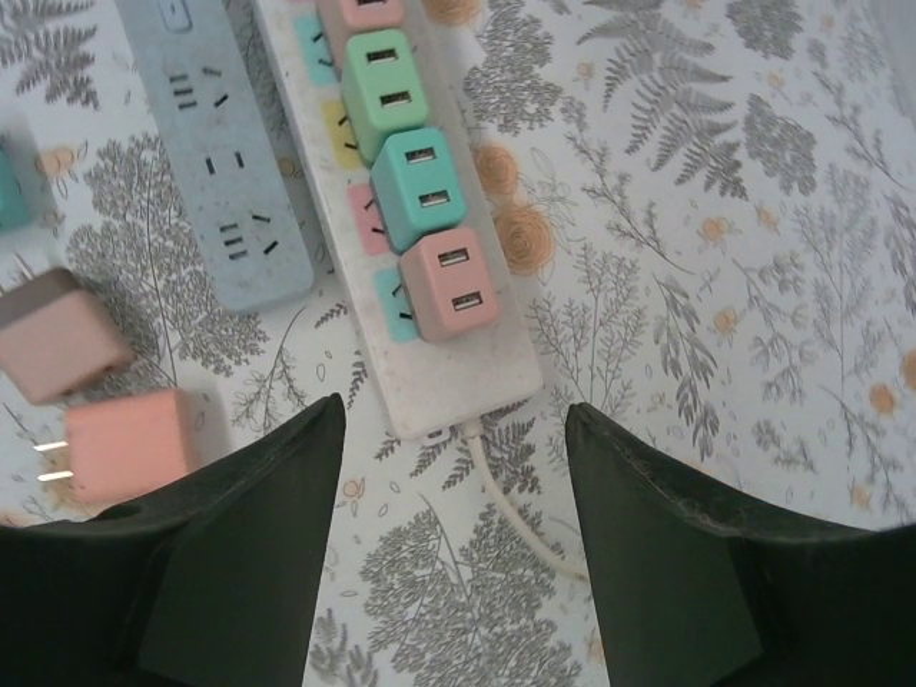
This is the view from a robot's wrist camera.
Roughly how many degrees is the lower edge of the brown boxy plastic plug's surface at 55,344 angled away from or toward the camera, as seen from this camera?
4 deg toward.
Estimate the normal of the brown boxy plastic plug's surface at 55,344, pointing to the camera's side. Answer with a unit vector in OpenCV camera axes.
x=0.31, y=-0.07, z=-0.95
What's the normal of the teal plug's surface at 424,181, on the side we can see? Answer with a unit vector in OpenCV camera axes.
x=0.29, y=-0.08, z=-0.95
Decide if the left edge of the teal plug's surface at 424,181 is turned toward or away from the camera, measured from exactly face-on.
Toward.
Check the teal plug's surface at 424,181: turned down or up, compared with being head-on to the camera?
Up.
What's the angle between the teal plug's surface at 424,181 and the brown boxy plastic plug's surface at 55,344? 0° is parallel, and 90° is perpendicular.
1 deg.
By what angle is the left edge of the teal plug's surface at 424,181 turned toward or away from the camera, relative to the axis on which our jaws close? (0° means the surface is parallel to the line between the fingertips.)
17 deg toward.
